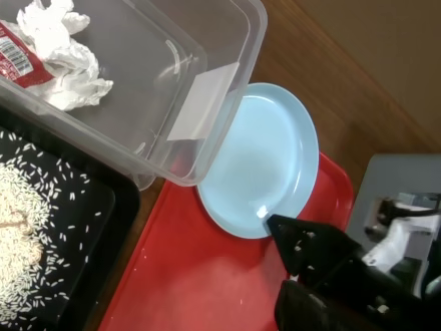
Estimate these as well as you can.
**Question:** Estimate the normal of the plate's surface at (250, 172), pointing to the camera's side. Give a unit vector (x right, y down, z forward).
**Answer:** [0.62, -0.03, -0.78]

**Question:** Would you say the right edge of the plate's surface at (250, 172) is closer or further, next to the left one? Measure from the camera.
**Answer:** Further.

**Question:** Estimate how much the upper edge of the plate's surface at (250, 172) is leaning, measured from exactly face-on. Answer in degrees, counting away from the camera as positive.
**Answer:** 1

